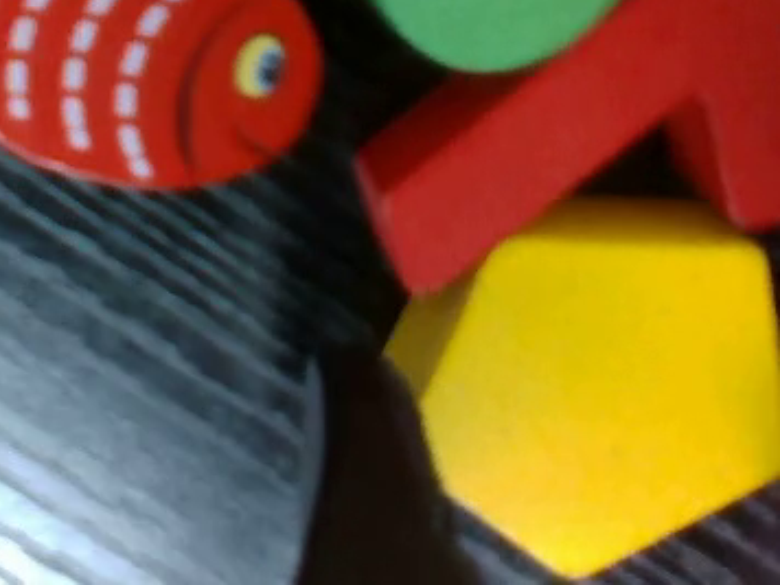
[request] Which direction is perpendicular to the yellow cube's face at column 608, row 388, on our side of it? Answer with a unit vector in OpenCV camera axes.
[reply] x=0.23, y=0.39, z=-0.89
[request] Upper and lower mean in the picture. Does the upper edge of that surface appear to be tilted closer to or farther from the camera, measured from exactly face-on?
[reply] closer
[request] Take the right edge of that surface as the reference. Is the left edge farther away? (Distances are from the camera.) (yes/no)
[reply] no
